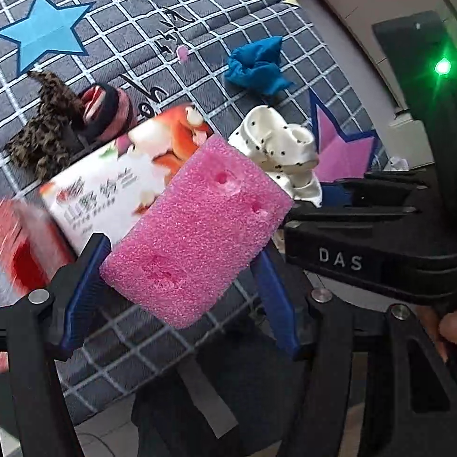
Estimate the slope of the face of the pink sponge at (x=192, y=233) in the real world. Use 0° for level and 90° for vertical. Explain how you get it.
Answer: Normal (right, down, forward): x=0.21, y=0.15, z=-0.97
Up: x=0.40, y=0.01, z=-0.92
Result: 14°
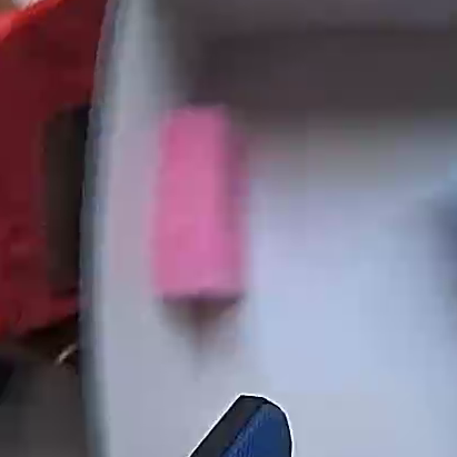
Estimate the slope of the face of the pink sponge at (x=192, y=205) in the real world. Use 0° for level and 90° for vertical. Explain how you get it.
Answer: Normal (right, down, forward): x=-0.28, y=-0.14, z=-0.95
Up: x=-0.31, y=-0.10, z=-0.94
Result: 3°
